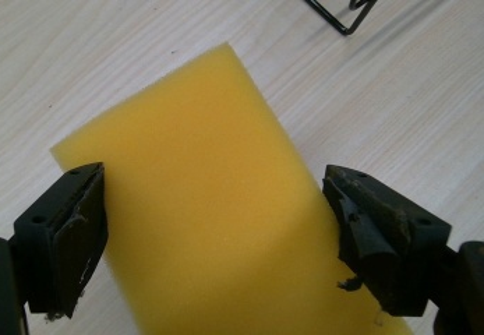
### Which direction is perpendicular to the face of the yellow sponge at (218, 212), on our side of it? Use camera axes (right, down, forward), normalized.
x=0.12, y=-0.25, z=-0.96

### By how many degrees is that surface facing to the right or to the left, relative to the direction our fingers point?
left by 3 deg

